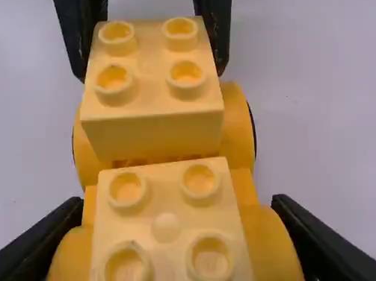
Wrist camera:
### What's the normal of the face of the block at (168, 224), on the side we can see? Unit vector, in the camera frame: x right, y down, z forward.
[0.01, -0.51, -0.86]

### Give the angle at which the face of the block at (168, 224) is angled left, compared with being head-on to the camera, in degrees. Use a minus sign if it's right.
3

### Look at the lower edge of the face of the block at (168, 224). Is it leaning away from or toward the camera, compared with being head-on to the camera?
toward

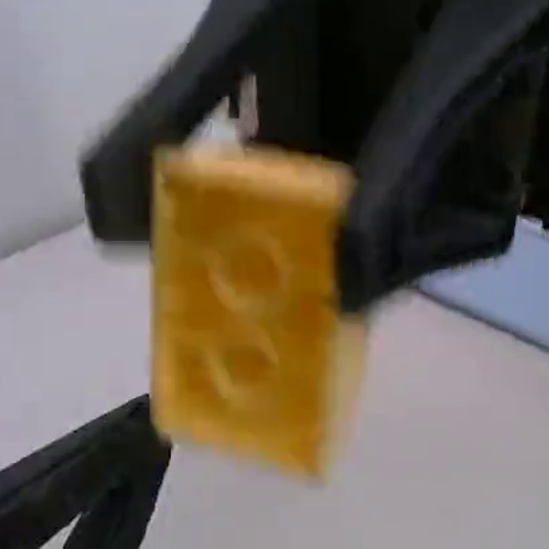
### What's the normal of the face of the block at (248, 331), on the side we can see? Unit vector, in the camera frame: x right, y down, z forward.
[-0.39, 0.25, -0.88]

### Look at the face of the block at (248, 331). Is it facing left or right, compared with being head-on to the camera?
left

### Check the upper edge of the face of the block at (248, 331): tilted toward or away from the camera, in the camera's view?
toward

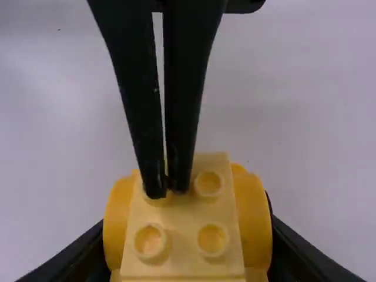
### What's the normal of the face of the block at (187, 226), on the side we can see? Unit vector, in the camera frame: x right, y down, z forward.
[-0.09, -0.52, -0.85]

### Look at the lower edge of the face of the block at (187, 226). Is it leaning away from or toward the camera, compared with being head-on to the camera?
toward

